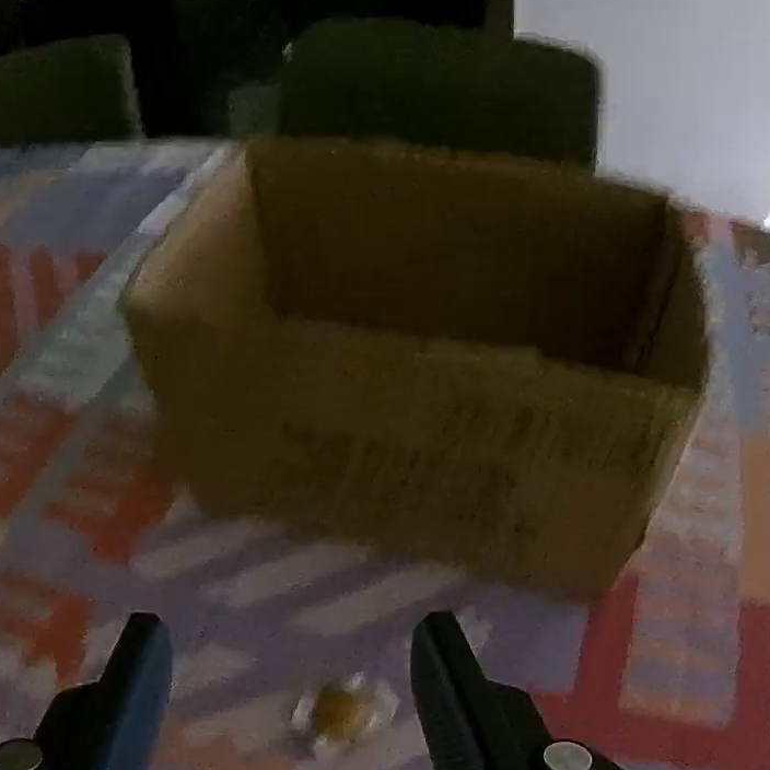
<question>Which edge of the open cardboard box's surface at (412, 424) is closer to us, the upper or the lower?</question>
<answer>Upper</answer>
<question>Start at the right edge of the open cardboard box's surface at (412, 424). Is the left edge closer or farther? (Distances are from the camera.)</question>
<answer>Farther</answer>
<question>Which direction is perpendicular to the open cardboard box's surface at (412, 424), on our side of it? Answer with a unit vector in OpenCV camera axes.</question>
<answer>(-0.27, 0.70, -0.66)</answer>
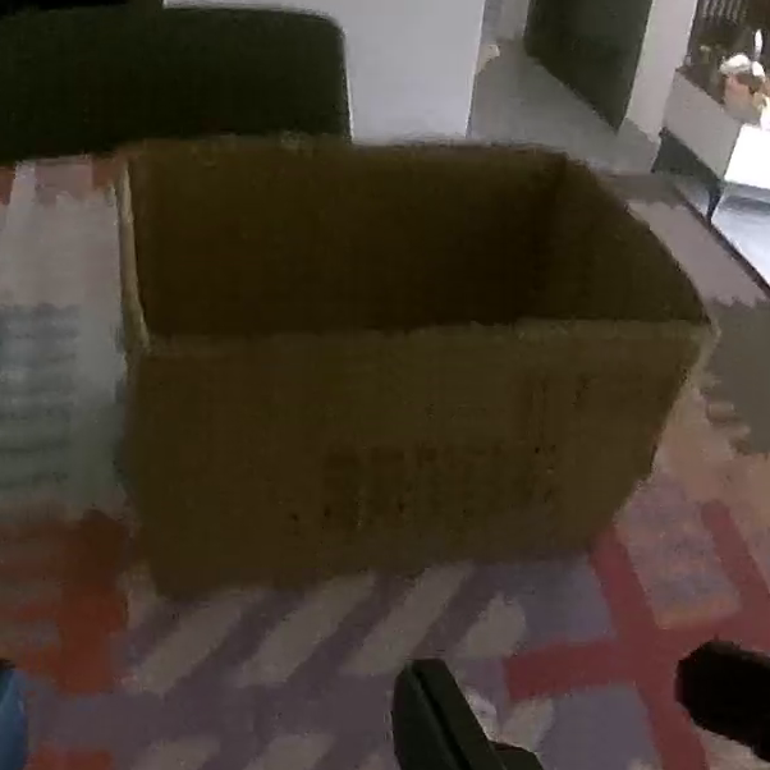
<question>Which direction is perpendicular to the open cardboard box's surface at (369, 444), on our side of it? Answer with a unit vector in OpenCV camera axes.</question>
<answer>(0.24, 0.69, -0.68)</answer>
